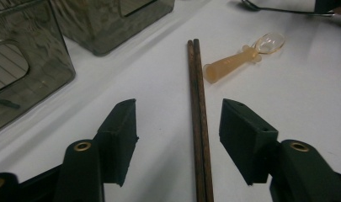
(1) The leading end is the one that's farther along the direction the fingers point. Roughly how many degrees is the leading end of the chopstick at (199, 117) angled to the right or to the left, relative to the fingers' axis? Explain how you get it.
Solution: Ends: upper (193, 39); lower (205, 201)
Axis, lower to upper (right, down, forward): x=0.03, y=-0.81, z=0.59
Fingers: x=-0.04, y=-0.32, z=0.95
Result: 4 deg right
